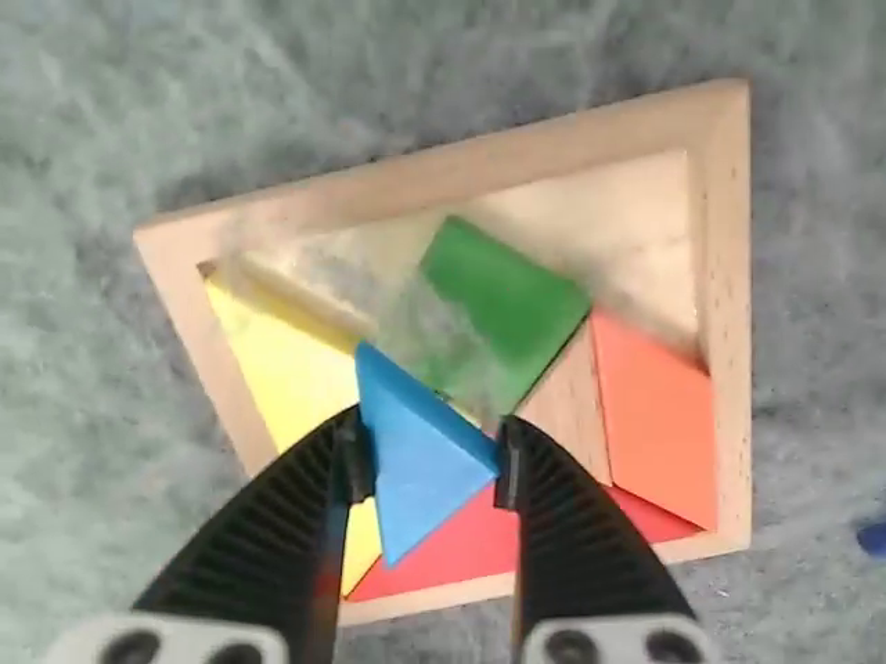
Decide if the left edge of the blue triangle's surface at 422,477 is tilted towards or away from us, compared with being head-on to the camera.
away from us
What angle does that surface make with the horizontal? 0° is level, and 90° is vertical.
17 deg
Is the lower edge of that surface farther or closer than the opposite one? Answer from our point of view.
farther
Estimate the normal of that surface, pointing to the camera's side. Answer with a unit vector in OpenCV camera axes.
(-0.25, 0.32, -0.91)
